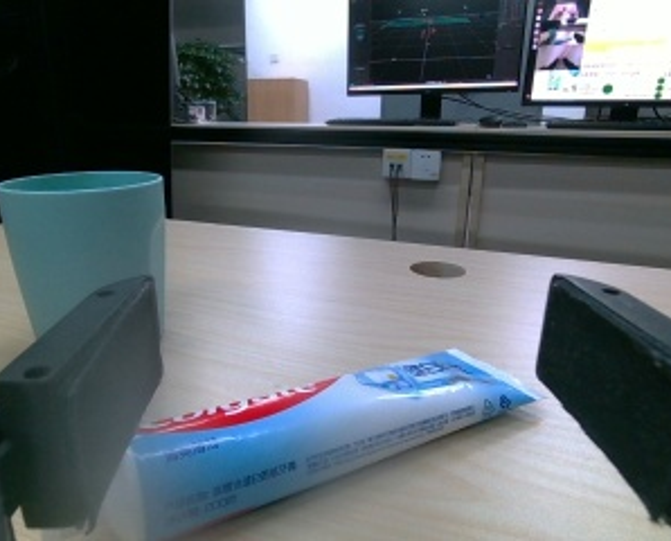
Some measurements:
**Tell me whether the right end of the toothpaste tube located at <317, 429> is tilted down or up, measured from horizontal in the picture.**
Up.

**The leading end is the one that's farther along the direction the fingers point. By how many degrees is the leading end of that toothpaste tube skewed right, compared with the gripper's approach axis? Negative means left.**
57

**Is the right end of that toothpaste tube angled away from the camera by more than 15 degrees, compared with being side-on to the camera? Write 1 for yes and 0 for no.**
1

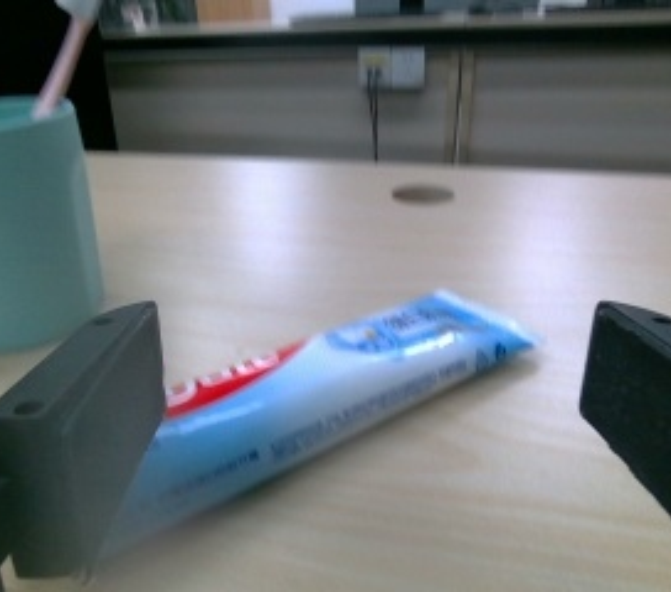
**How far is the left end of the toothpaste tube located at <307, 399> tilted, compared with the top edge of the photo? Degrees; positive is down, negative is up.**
27

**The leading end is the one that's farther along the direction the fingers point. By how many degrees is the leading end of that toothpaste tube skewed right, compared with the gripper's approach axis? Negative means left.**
49

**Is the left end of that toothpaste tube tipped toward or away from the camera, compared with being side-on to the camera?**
Toward.

